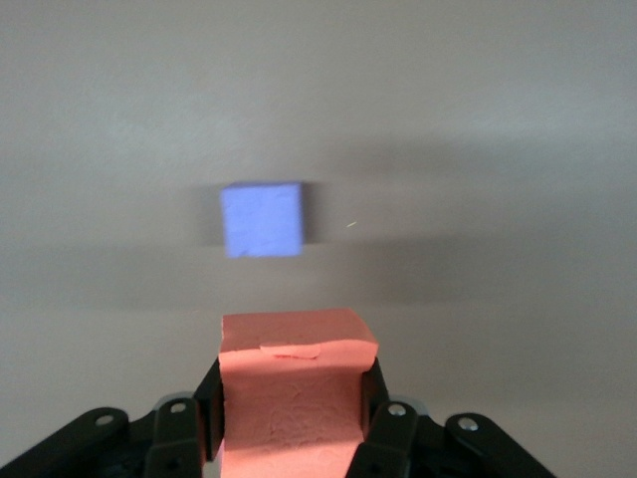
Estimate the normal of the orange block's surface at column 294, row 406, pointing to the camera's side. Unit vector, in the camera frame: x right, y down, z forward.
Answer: x=0.11, y=0.02, z=-0.99
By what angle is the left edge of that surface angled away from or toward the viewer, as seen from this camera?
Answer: 3° toward the viewer.
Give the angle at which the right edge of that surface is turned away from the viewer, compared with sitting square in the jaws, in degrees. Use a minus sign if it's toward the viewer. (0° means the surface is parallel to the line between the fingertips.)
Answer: 7
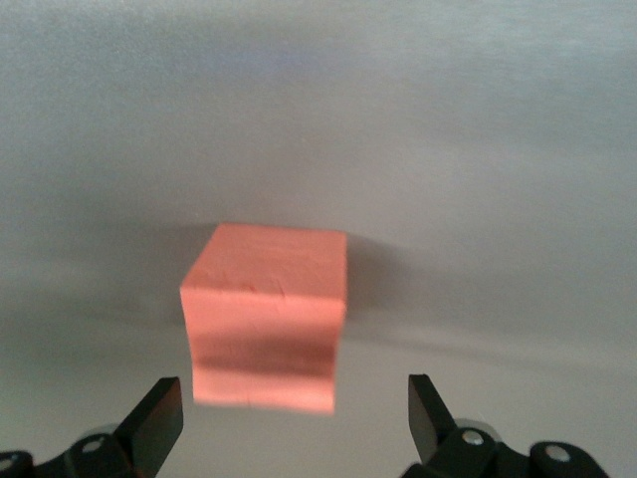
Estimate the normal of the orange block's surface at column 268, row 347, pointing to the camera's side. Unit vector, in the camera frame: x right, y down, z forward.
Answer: x=-0.06, y=0.39, z=-0.92
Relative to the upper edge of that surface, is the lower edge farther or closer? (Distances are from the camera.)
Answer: Farther.
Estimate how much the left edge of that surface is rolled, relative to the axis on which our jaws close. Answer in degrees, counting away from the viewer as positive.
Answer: 4
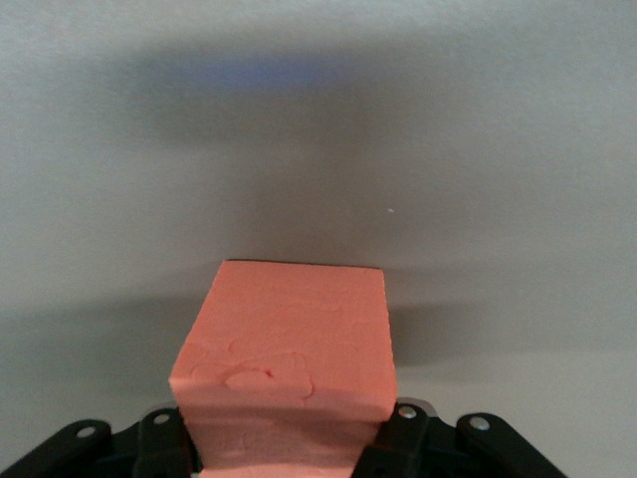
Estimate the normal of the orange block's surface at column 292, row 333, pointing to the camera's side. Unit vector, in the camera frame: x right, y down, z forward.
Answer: x=0.03, y=-0.83, z=-0.55
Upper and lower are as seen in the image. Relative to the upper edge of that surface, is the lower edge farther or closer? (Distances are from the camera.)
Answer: Closer.
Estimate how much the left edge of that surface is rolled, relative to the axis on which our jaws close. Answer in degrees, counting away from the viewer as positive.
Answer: -2
